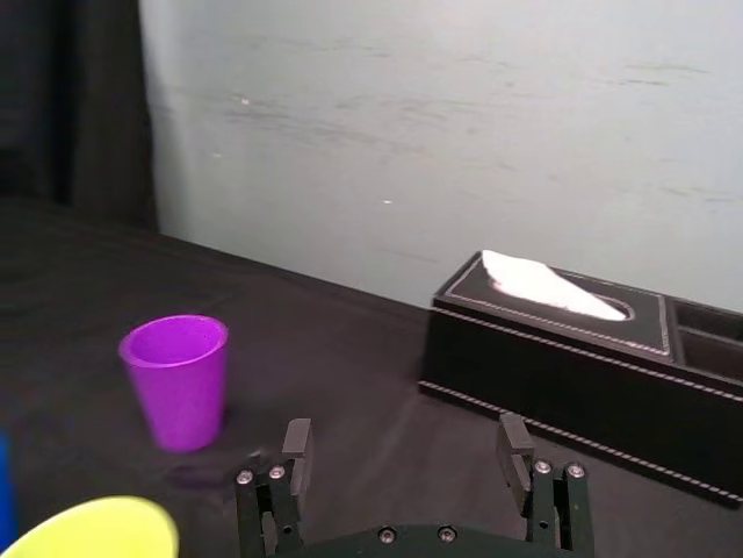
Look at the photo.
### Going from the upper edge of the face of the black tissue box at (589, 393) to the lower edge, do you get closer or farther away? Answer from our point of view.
Farther away

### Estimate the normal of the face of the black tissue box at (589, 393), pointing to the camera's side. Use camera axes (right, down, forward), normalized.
(-0.48, 0.35, -0.80)

